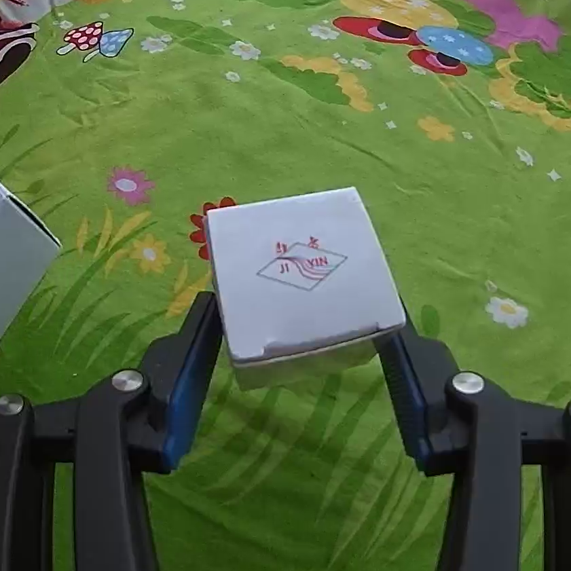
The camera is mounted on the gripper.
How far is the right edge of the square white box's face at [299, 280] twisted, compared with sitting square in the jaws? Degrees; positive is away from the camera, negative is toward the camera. 4
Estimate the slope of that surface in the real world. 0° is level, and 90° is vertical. 4 deg.
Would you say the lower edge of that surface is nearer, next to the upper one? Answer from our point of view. Yes.
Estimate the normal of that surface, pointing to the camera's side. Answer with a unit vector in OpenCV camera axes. (0.05, -0.39, -0.92)
